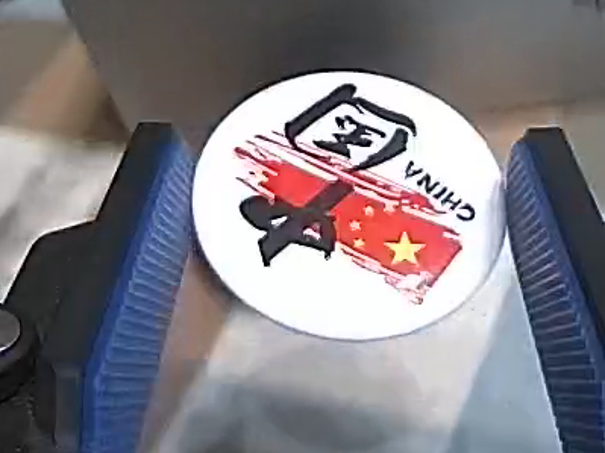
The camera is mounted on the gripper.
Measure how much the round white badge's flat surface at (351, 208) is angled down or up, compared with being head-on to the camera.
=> 25 degrees up
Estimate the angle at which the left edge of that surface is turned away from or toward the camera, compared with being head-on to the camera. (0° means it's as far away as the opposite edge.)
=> 3 degrees toward the camera
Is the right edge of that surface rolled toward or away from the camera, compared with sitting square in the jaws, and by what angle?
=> 3 degrees away from the camera
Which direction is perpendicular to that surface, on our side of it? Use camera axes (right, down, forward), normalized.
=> x=0.00, y=-0.40, z=-0.92
